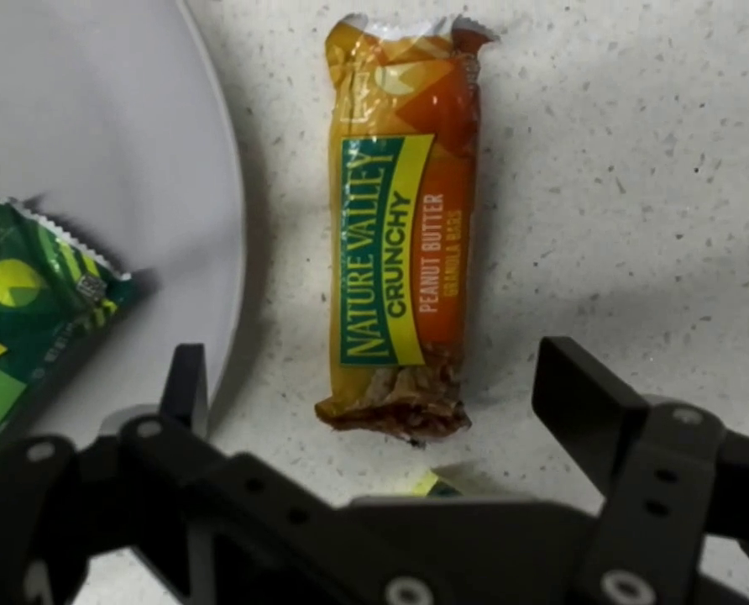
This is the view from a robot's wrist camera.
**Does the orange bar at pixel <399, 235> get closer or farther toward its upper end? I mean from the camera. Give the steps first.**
Ends: upper <411, 10>; lower <388, 443>
Axis, lower to upper (right, down, forward): [0.04, -0.97, -0.24]
Result: Closer.

